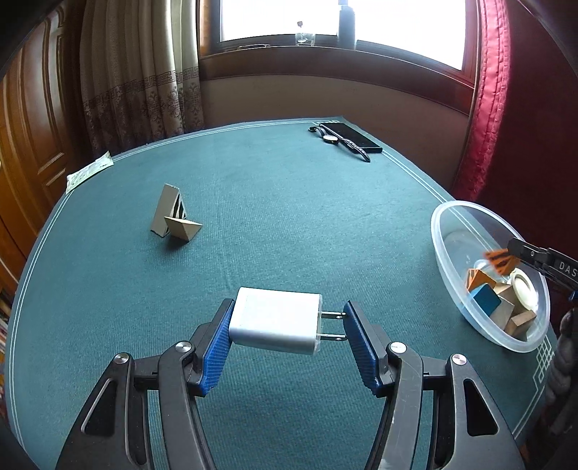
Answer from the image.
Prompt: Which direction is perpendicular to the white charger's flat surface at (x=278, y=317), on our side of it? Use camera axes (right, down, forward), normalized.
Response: (-0.02, -0.69, -0.72)

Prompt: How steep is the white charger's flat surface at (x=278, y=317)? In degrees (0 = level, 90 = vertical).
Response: 3 degrees.

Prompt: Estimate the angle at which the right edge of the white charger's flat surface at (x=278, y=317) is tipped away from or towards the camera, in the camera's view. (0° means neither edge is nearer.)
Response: 4 degrees towards the camera.

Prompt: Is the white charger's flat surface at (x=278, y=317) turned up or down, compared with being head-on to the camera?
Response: Up.

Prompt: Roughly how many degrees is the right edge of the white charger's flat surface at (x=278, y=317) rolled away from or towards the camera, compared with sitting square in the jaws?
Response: 2 degrees towards the camera.

